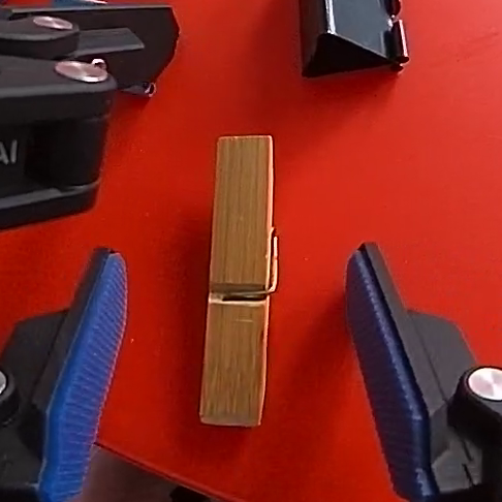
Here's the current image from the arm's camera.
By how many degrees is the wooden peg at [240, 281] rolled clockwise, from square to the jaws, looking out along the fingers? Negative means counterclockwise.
4

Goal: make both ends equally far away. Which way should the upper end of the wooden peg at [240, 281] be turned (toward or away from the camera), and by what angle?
Turn it 8 deg toward the camera.

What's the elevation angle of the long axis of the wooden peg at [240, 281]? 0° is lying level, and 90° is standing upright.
5 deg.

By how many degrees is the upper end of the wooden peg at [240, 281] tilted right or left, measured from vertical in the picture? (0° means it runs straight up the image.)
3 deg right.

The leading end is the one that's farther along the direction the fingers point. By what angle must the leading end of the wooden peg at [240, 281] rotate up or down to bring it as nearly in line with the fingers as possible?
Turn it 52 deg down.

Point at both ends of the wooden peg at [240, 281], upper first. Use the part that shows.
[247, 135] and [232, 425]

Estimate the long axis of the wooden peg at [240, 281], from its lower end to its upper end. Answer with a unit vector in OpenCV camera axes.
(0.04, -0.98, 0.18)

